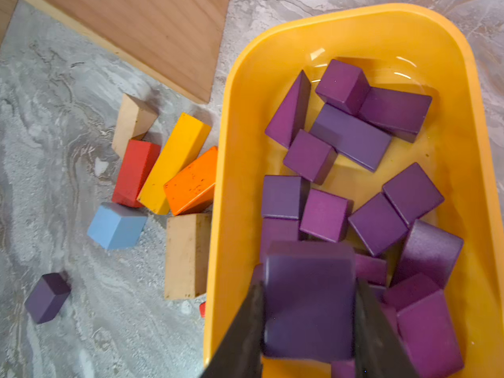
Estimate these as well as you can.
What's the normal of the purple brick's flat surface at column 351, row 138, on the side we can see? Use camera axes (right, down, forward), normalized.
x=-0.44, y=-0.10, z=-0.89
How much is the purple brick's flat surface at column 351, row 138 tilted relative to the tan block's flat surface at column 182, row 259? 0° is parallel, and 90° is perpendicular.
0°
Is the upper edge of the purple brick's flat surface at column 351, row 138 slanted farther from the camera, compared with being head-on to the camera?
yes
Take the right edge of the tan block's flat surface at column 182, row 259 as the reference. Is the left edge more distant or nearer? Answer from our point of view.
more distant
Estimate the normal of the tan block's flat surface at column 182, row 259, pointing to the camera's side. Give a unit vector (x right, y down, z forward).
x=-0.43, y=-0.10, z=-0.90
